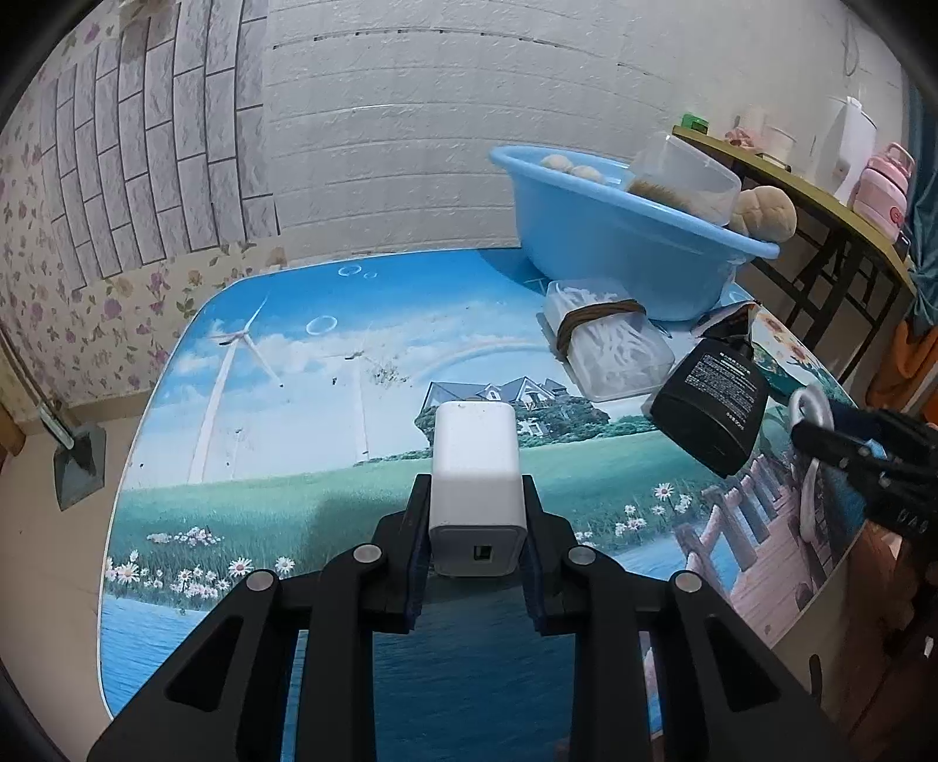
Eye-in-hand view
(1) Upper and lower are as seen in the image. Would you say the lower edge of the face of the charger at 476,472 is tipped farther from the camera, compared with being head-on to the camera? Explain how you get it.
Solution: Normal (right, down, forward): [0.00, -0.74, -0.67]
Result: nope
